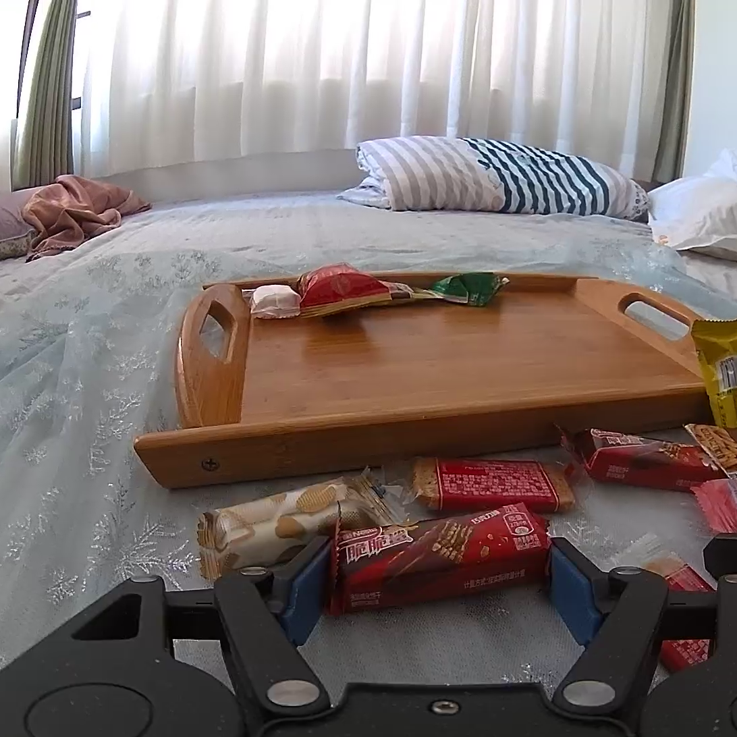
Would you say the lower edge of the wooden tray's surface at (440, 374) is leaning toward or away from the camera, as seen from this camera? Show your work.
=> Normal (right, down, forward): [0.00, -0.92, -0.40]
Result: toward
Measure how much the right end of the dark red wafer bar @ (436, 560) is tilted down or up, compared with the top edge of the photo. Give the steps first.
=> Ends: right (549, 540); left (322, 575)
Result: up by 9 degrees
